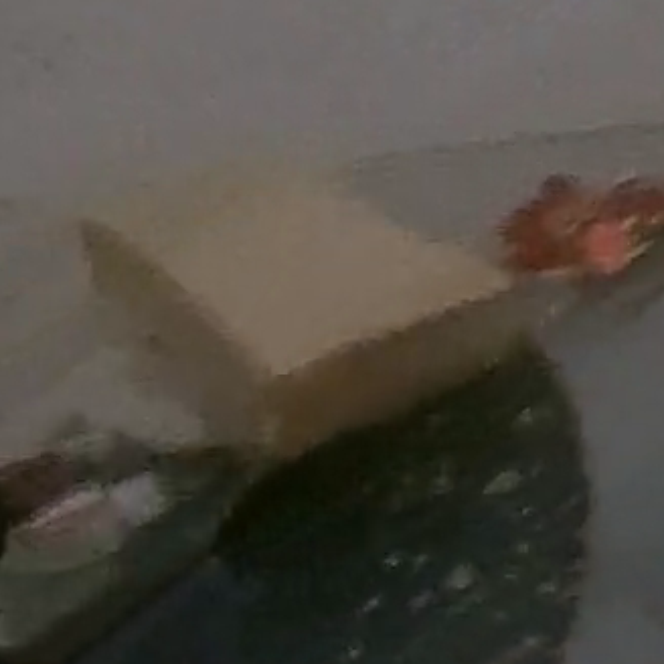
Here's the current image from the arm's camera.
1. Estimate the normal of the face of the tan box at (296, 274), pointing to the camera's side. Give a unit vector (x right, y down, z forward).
x=0.02, y=-0.83, z=-0.55
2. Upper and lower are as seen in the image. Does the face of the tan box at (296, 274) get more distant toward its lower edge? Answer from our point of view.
no
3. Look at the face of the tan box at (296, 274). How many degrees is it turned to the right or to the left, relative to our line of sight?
1° right
